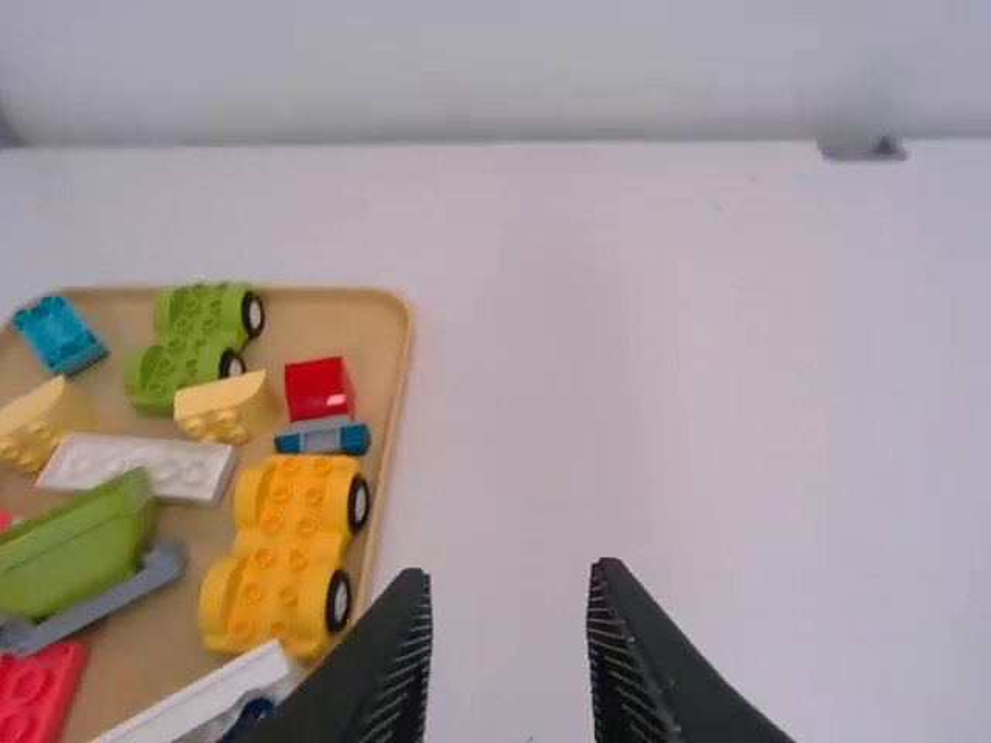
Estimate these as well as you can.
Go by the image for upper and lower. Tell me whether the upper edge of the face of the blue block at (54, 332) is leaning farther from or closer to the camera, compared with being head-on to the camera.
Farther.
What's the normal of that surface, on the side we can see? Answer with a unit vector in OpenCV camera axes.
x=-0.01, y=-0.59, z=-0.81
